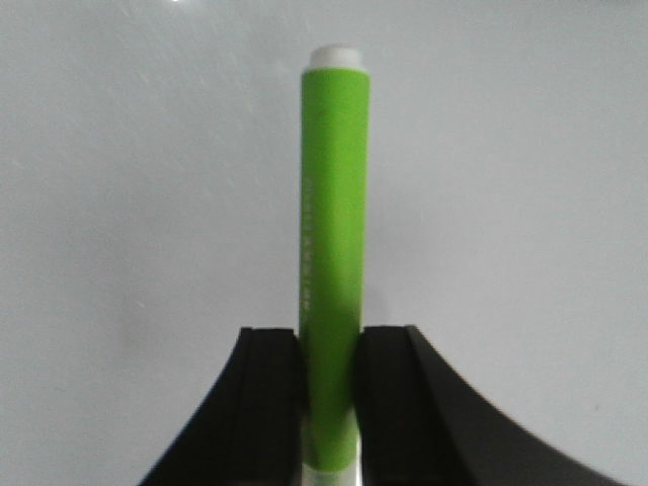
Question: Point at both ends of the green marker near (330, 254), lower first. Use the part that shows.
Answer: (327, 472) and (334, 46)

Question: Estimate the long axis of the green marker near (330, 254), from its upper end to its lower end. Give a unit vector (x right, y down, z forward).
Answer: x=-0.01, y=0.98, z=0.20

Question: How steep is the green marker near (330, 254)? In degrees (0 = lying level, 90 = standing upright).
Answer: 9°

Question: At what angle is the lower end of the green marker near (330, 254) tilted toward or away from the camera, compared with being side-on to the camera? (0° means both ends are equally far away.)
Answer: Away by 15°

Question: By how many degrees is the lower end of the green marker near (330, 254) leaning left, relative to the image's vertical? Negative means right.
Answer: 1

